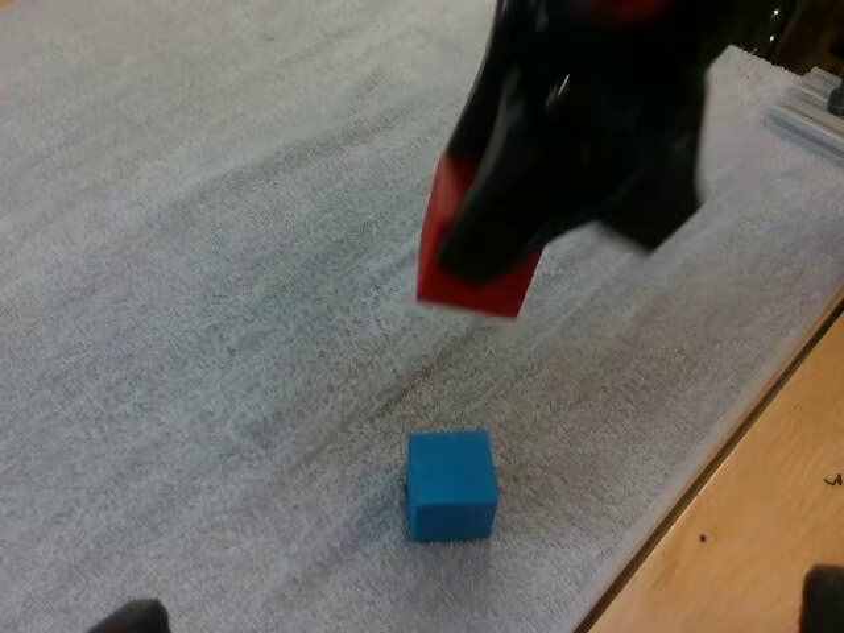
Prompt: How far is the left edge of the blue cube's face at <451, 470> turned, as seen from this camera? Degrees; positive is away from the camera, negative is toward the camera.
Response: -3

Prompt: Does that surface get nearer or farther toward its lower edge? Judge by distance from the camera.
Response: Nearer

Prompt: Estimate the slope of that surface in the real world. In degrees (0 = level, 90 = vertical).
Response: 3°

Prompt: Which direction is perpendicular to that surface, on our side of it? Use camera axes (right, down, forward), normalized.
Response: [0.02, -0.60, -0.80]

